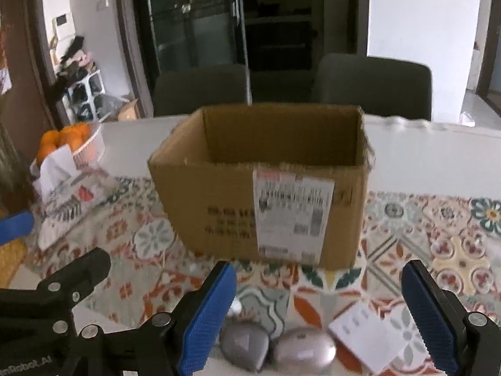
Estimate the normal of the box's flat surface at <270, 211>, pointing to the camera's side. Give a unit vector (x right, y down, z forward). [-0.29, 0.64, -0.71]
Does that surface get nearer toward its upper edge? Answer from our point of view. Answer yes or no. Yes
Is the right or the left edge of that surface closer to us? Right
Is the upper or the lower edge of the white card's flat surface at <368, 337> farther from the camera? Upper
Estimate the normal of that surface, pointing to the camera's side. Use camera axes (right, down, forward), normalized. [-0.18, -0.76, -0.62]
